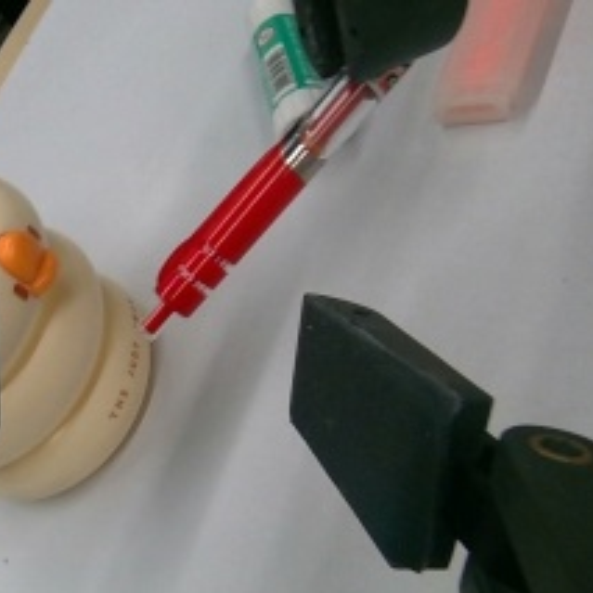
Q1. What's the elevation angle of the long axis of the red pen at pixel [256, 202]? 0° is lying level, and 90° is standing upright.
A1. 6°

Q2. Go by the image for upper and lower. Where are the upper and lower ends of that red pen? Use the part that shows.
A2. [390, 55] and [142, 326]

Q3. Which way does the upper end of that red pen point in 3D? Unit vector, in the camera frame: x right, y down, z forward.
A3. [0.68, -0.73, 0.04]

